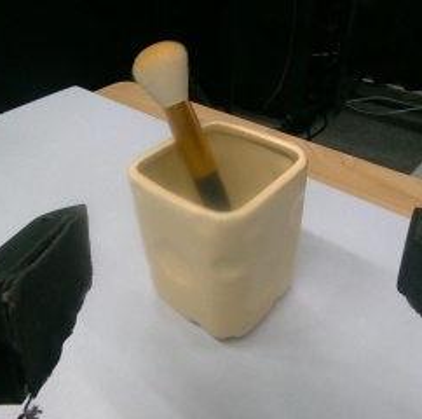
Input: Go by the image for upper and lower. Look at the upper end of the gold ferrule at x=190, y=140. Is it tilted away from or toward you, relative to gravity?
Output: Away
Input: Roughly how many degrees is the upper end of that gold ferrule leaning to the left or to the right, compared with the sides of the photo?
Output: 24 degrees left
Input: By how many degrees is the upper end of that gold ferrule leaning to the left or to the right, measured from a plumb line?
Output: 20 degrees left
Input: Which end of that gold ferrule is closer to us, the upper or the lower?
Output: Upper
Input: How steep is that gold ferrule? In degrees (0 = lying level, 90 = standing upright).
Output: 65 degrees
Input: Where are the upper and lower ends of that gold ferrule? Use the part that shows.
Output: x=174, y=104 and x=206, y=175
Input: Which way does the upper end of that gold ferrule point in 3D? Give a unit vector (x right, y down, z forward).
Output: x=-0.39, y=-0.84, z=-0.39
